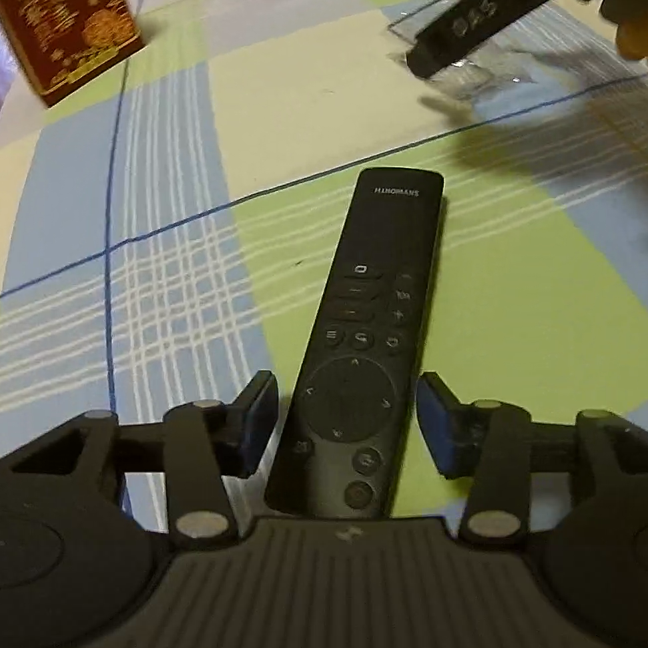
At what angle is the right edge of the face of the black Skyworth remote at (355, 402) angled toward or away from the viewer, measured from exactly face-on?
1° toward.

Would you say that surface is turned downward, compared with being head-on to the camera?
No.

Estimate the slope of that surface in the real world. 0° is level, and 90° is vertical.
8°.

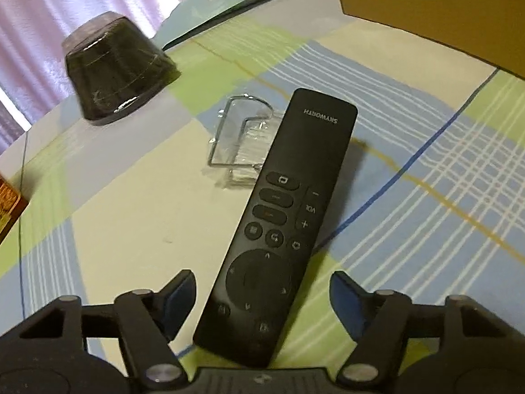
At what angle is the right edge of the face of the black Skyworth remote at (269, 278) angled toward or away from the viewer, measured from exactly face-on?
4° toward.

